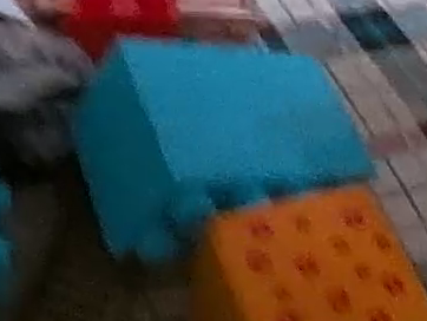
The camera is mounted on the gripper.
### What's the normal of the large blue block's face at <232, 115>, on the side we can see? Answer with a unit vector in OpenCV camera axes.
[0.44, -0.56, -0.71]

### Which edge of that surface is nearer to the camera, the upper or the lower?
the lower edge

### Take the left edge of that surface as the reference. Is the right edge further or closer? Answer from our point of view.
further

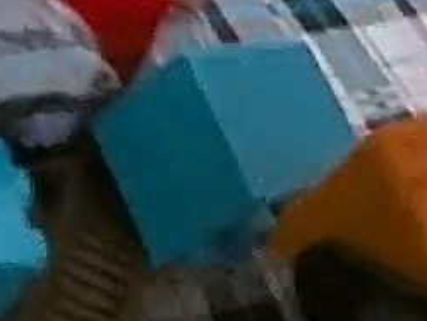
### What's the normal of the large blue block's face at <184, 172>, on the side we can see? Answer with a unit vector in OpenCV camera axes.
[-0.51, 0.09, -0.86]

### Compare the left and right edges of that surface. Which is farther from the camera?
the left edge

